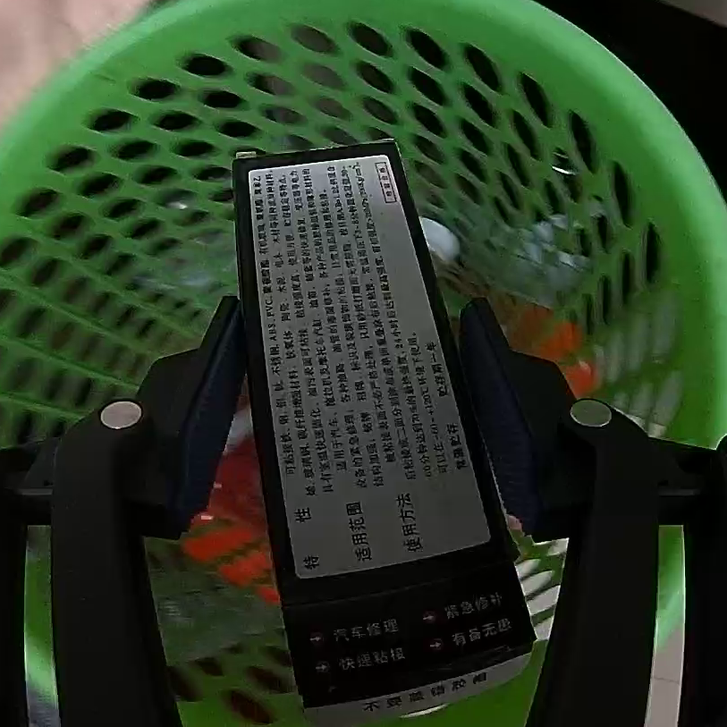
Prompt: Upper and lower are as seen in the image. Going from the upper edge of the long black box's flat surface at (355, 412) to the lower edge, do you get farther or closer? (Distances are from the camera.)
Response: Closer.

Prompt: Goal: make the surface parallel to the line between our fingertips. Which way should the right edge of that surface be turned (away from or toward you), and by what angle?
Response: Turn it toward me by 2°.

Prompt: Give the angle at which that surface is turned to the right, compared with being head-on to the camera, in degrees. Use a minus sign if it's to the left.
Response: 3

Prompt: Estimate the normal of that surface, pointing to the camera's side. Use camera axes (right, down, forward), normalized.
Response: x=0.06, y=-0.43, z=-0.90

